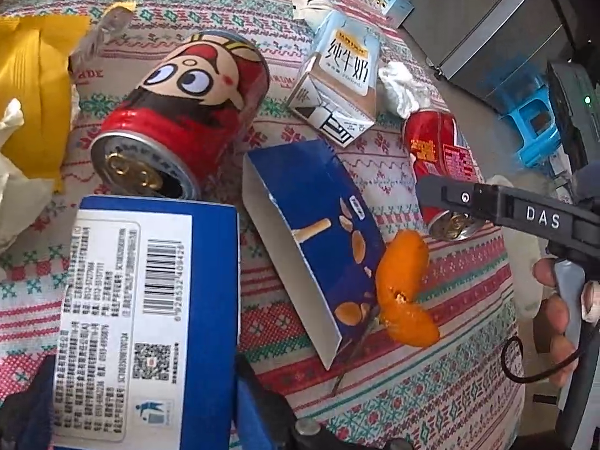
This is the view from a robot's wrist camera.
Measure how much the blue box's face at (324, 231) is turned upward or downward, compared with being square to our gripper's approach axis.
32° upward

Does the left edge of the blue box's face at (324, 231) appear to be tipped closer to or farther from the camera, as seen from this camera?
Closer to the camera

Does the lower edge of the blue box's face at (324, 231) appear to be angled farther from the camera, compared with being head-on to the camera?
No

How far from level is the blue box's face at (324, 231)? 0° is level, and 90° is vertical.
8°

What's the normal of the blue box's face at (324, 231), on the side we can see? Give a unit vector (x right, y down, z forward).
x=0.61, y=-0.41, z=-0.67

